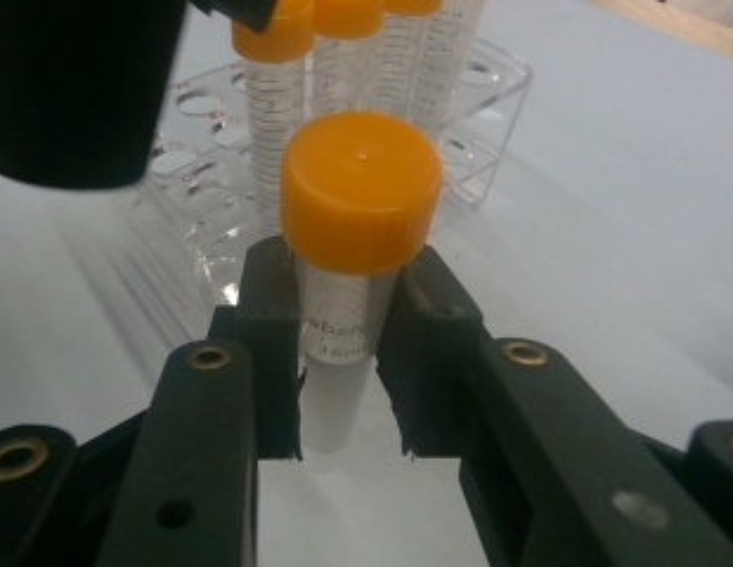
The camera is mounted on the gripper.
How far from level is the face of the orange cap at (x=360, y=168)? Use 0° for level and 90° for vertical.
5°
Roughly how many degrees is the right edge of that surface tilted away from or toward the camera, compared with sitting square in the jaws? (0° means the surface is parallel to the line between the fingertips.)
0°
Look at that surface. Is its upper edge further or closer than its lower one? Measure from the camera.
Further
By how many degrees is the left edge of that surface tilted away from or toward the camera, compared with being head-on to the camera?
Toward by 7°
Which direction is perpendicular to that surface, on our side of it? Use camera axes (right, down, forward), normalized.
[0.11, -0.54, -0.83]
